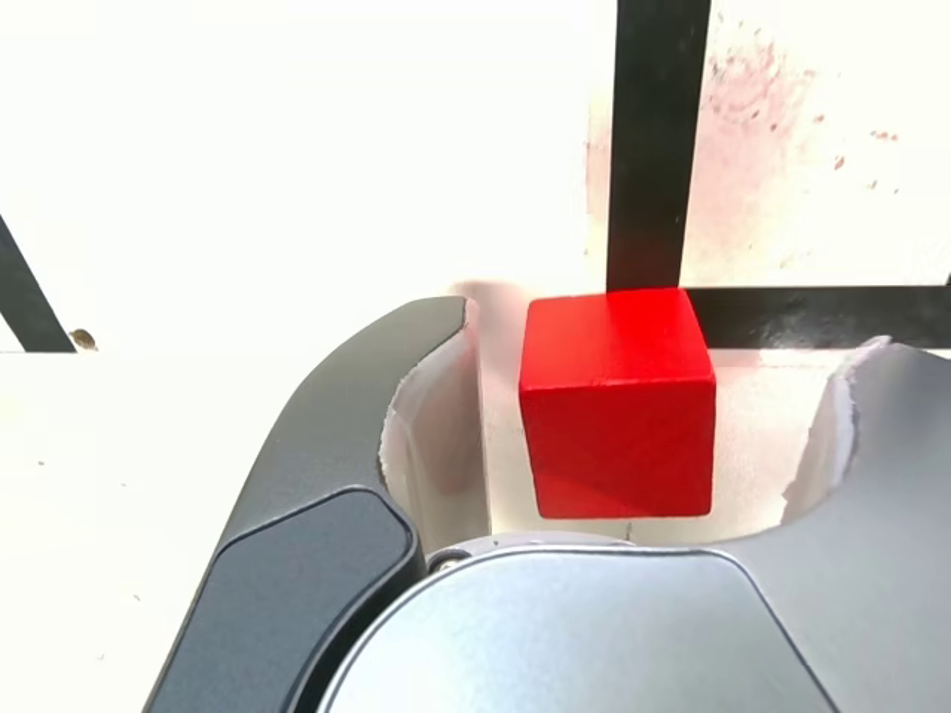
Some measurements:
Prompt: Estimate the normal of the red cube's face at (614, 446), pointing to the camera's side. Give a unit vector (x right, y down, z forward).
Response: x=-0.15, y=0.51, z=-0.85

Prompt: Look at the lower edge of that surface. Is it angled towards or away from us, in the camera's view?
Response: Away

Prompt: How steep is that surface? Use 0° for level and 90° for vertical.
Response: 2°

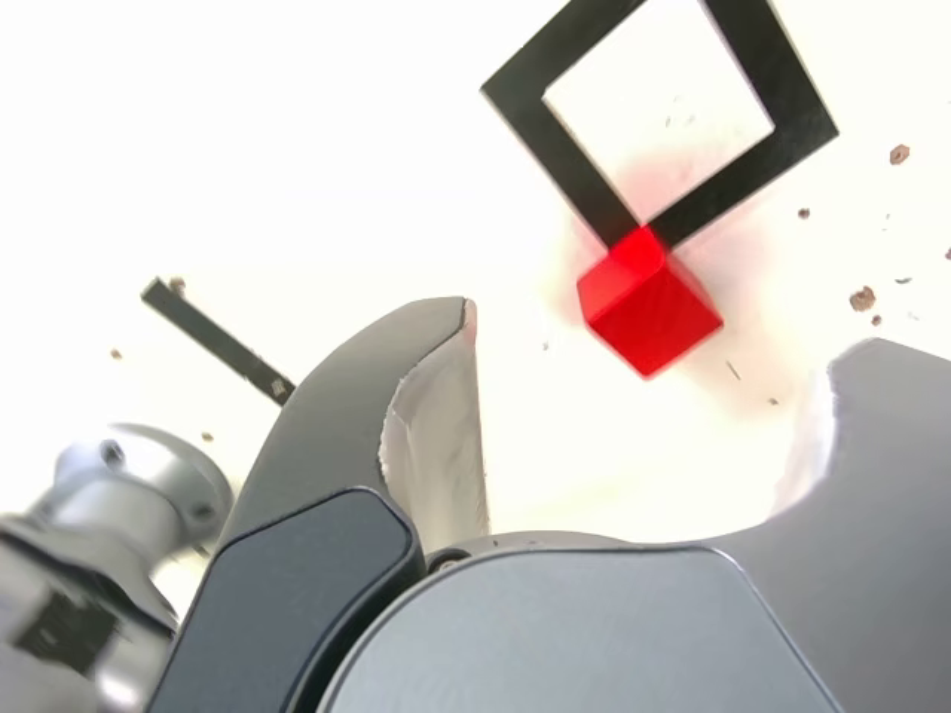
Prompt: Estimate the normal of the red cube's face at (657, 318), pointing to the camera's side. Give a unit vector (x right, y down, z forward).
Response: x=-0.06, y=0.56, z=-0.83

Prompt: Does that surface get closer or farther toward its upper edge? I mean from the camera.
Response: Closer

